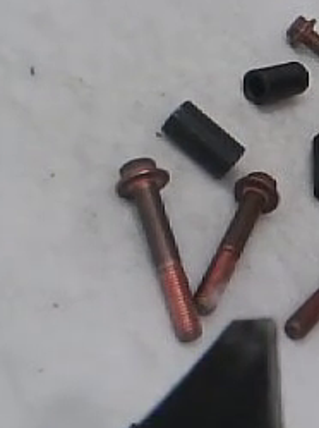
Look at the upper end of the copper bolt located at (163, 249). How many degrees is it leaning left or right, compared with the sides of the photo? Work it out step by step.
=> Ends: upper (136, 159); lower (191, 341)
Result: Left by 17°.
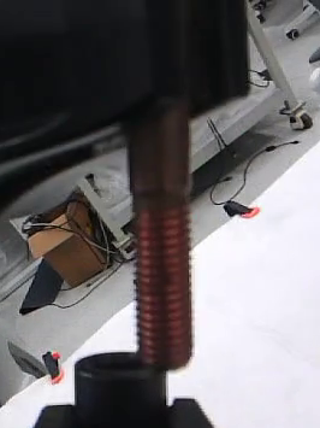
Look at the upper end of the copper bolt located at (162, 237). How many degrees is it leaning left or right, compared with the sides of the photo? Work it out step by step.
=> Ends: upper (160, 102); lower (165, 369)
Result: Left by 1°.
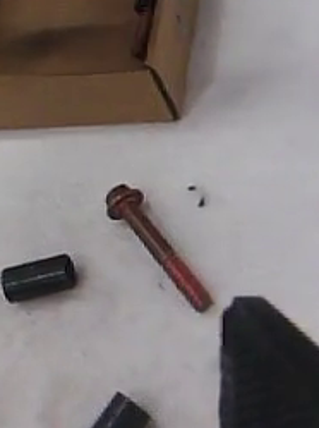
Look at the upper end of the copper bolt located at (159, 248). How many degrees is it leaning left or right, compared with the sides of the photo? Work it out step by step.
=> Ends: upper (112, 189); lower (207, 309)
Result: Left by 38°.
